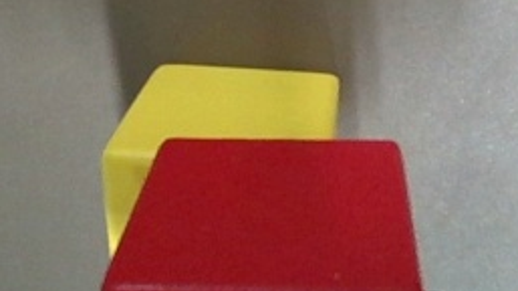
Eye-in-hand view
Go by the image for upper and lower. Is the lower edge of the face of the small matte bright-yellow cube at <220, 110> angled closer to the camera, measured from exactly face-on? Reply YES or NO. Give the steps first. Normal (right, down, forward): x=0.04, y=-0.88, z=-0.48
Result: YES
